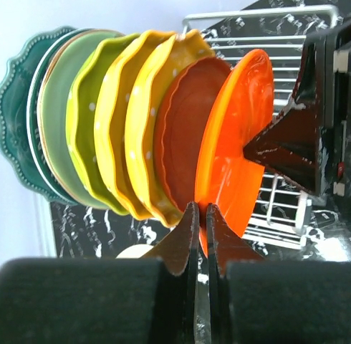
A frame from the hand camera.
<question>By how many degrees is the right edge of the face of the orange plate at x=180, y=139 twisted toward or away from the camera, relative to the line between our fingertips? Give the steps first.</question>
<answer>Normal (right, down, forward): x=0.86, y=0.09, z=-0.51
Line between the fingertips: x=0.99, y=0.01, z=-0.12
Result: 66 degrees away</answer>
